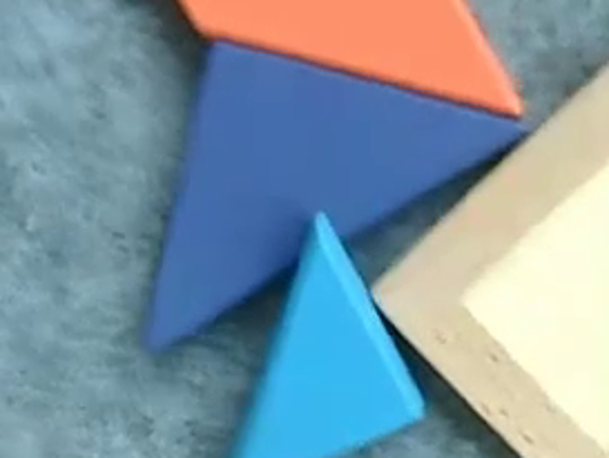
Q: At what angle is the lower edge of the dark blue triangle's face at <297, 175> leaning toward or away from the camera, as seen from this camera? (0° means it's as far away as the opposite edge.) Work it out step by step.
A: Normal (right, down, forward): (-0.17, -0.03, -0.98)
Result: toward the camera by 5 deg
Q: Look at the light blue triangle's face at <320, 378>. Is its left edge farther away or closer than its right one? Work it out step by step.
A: Normal (right, down, forward): (-0.20, -0.04, -0.98)
Result: farther away
